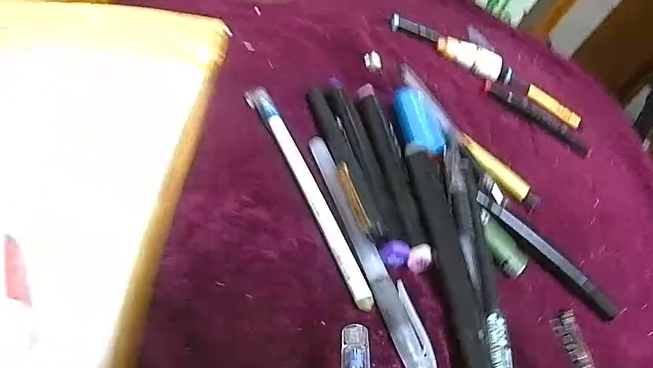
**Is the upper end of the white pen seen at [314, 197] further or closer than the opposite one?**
further

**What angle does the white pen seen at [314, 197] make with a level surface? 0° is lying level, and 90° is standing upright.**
0 degrees

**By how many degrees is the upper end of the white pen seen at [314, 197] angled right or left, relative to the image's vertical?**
27 degrees left

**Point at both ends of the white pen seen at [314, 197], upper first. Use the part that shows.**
[256, 87] and [370, 310]

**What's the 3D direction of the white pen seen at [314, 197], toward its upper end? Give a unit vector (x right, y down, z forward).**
(-0.38, -0.71, 0.59)

